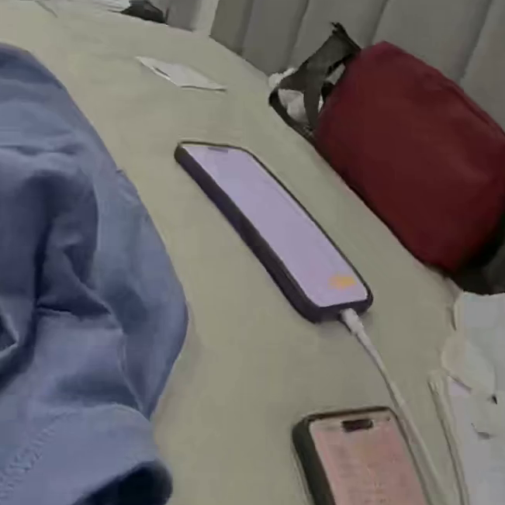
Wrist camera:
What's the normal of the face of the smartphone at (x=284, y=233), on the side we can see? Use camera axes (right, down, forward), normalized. (0.48, -0.72, -0.49)
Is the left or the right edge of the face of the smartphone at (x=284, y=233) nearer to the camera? left
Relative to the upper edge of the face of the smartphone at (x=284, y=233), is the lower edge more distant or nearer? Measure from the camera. nearer
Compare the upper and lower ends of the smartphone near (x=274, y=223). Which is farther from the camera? upper
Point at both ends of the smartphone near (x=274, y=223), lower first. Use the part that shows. (x=353, y=321) and (x=185, y=136)
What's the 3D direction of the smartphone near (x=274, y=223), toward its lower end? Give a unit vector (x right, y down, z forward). (0.59, 0.68, -0.43)
